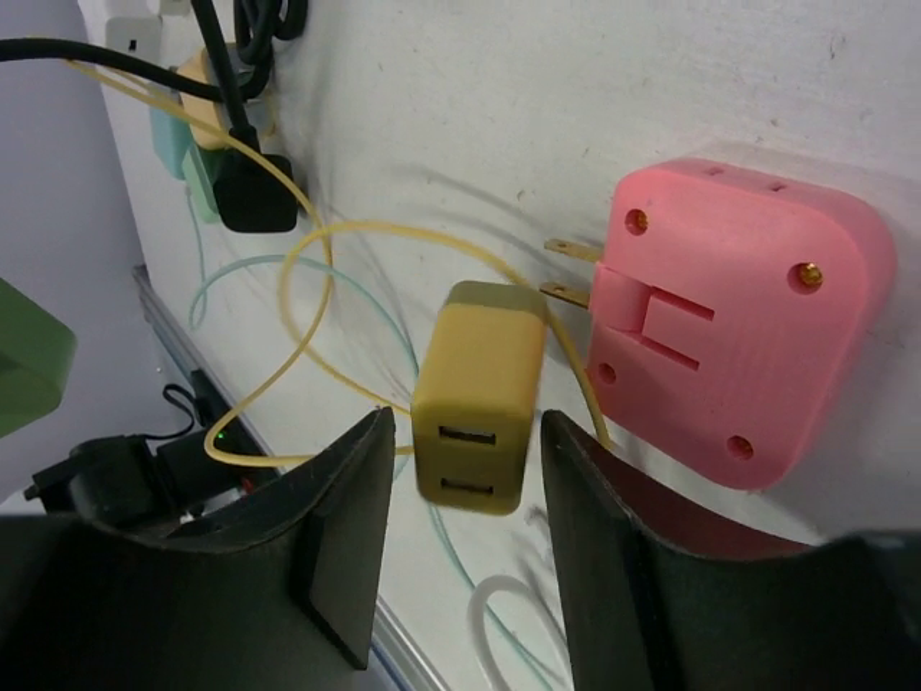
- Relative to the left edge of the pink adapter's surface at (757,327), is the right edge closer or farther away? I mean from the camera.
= Closer
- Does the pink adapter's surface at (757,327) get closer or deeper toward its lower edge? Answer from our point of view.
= Deeper
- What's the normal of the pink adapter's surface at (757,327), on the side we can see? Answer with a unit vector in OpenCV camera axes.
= [-0.75, 0.31, -0.58]
